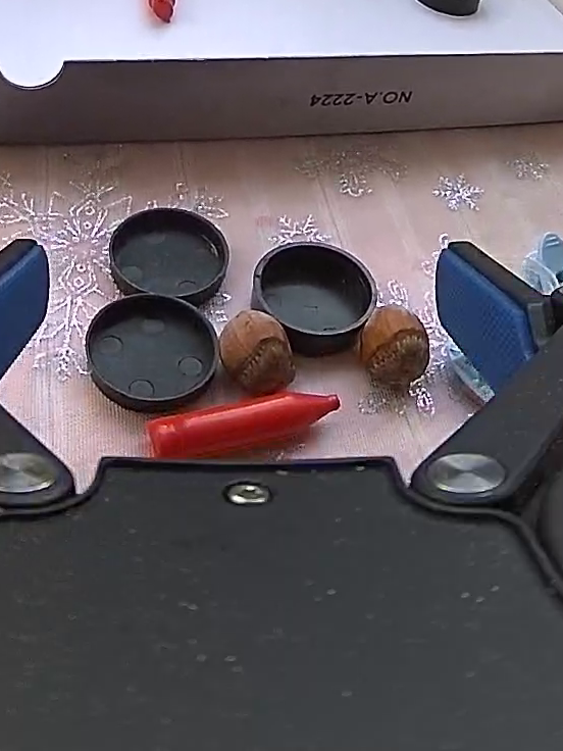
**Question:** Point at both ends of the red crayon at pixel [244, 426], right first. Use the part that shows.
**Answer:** [339, 402] and [147, 445]

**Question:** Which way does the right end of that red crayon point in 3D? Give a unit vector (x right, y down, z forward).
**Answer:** (0.94, -0.21, 0.28)

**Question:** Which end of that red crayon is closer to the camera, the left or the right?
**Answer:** left

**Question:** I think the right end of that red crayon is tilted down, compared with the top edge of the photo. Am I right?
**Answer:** no

